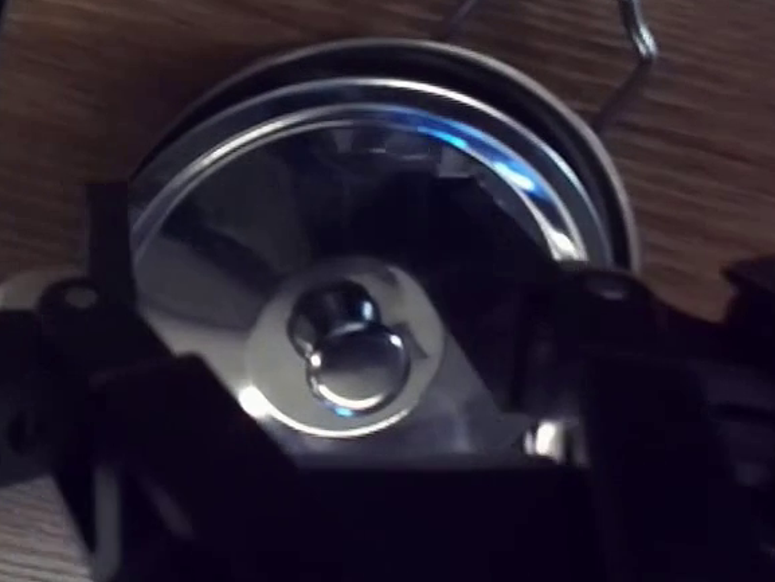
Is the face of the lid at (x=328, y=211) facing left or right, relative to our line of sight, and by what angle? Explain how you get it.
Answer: Normal (right, down, forward): (0.15, 0.09, -0.98)
Result: Right by 6 degrees
